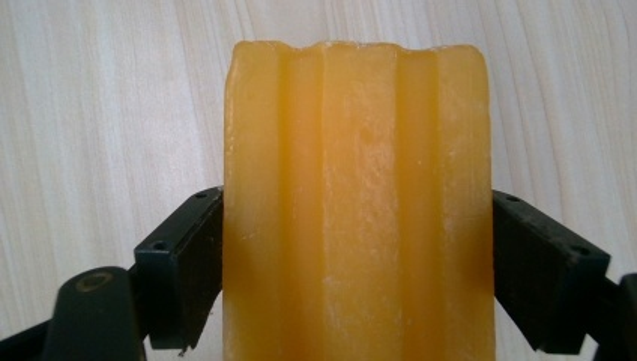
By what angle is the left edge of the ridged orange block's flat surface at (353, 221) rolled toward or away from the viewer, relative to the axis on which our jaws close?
away from the viewer by 2 degrees
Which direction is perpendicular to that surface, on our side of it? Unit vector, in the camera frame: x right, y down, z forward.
(-0.02, -0.04, -1.00)
